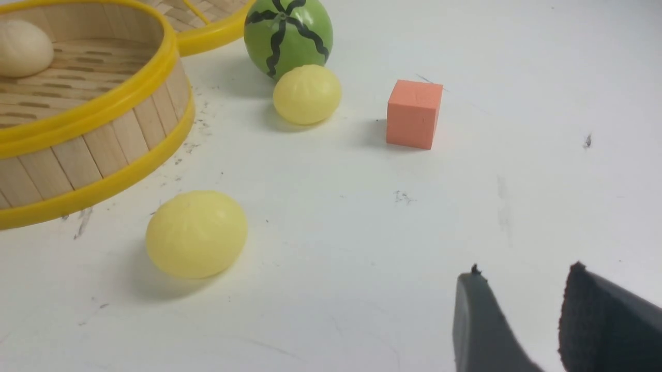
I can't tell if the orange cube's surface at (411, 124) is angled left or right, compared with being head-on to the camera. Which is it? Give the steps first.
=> Normal (right, down, forward): x=-0.28, y=0.67, z=-0.69
Result: Left
